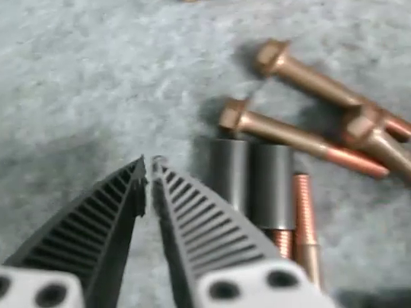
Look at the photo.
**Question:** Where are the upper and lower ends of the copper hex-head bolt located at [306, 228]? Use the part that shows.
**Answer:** [301, 174] and [311, 288]

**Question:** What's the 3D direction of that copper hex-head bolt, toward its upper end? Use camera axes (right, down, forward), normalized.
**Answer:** [-0.01, -0.99, 0.16]

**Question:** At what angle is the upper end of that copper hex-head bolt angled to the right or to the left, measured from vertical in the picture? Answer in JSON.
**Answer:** {"direction": "left", "degrees": 5}

